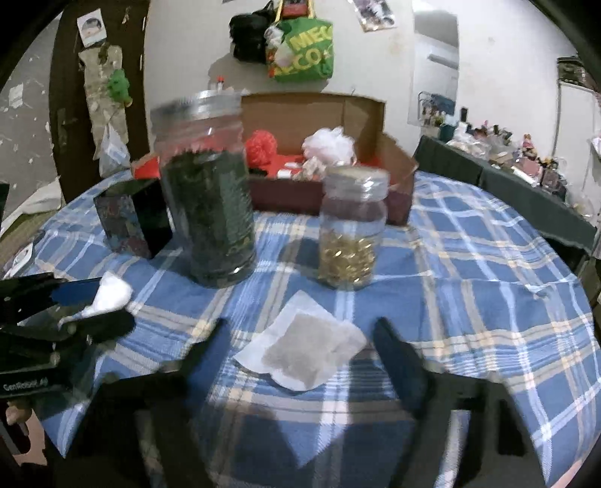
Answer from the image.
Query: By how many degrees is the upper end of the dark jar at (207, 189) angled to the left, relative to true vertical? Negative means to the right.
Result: 1
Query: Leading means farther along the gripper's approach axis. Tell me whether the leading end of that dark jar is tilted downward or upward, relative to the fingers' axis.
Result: down
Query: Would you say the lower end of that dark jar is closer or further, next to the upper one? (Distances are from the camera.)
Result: further
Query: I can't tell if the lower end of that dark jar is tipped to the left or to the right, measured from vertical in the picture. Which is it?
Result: right
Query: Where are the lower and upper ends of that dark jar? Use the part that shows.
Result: (230, 285) and (194, 93)
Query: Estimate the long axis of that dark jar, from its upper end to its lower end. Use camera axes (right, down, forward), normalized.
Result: x=0.00, y=0.82, z=0.57
